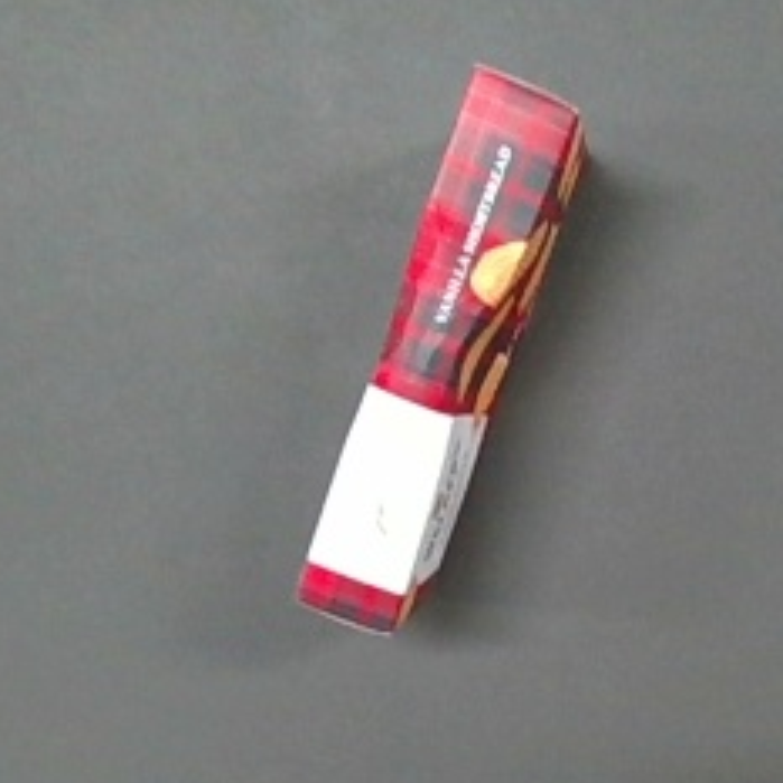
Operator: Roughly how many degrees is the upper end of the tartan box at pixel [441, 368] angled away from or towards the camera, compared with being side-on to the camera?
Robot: 1° towards the camera.
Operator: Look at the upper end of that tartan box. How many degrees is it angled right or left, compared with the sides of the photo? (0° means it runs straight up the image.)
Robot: 19° right.
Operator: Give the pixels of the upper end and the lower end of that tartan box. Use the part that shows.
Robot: [539, 89] and [352, 623]
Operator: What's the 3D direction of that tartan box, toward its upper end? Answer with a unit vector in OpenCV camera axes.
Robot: [0.35, -0.94, -0.04]
